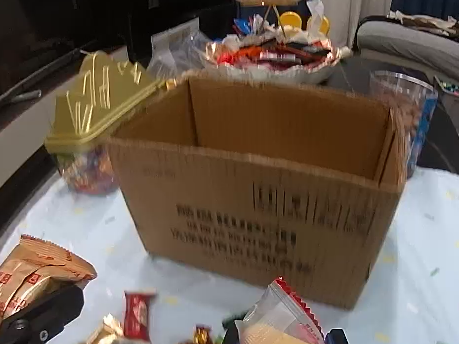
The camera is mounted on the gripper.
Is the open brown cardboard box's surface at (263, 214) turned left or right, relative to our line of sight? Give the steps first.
Normal (right, down, forward): x=-0.41, y=0.57, z=-0.71
Result: Left

